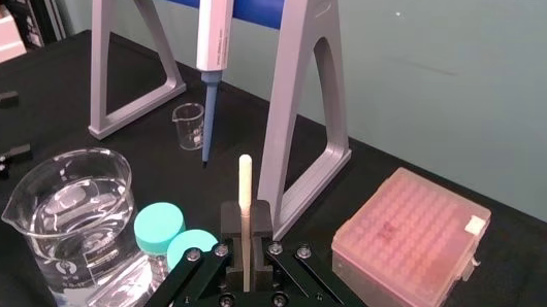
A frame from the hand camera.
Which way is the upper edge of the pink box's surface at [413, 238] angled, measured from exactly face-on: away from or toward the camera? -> away
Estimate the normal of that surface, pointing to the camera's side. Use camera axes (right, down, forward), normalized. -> (-0.01, -0.73, -0.68)
